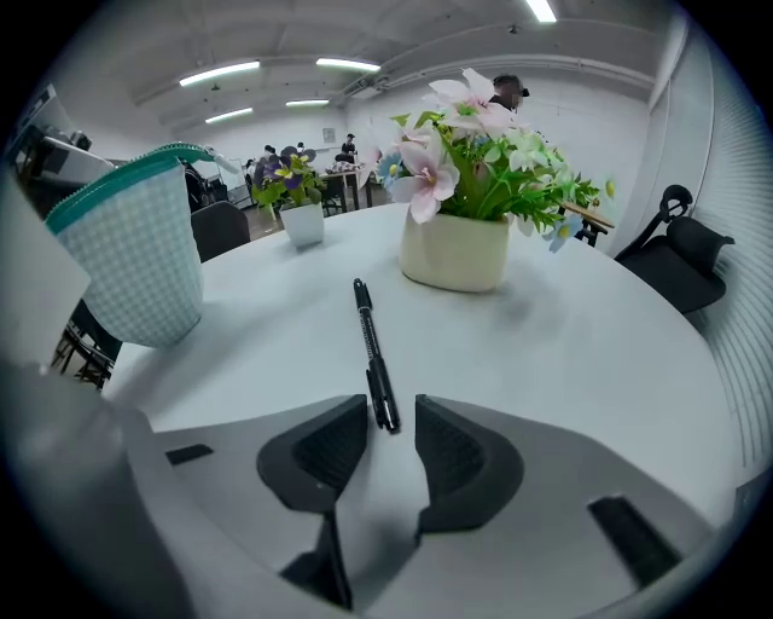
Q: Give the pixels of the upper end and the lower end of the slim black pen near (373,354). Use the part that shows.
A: (359,278) and (391,434)
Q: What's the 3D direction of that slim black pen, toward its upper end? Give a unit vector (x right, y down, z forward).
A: x=-0.21, y=-0.67, z=0.71
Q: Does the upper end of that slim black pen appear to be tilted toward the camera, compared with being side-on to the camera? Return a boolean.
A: false
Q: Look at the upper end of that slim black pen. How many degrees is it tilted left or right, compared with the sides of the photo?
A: 12 degrees left
